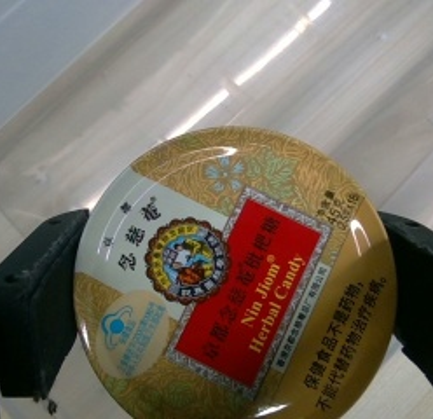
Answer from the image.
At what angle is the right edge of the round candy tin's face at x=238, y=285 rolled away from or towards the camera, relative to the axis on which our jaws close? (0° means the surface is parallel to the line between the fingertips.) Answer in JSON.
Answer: {"direction": "towards", "degrees": 1}
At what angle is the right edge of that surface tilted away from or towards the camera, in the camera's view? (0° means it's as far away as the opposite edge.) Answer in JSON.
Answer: {"direction": "away", "degrees": 6}
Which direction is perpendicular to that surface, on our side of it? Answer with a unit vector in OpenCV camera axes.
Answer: x=0.05, y=-0.05, z=-1.00
